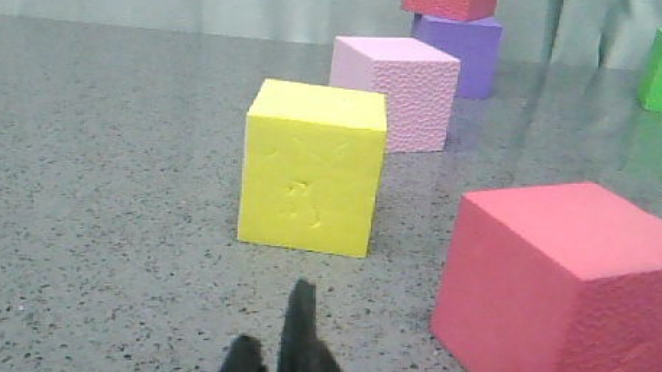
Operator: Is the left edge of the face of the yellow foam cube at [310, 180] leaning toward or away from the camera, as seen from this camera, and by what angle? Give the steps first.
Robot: Normal (right, down, forward): (-0.05, 0.38, -0.92)
Result: 5 degrees away from the camera
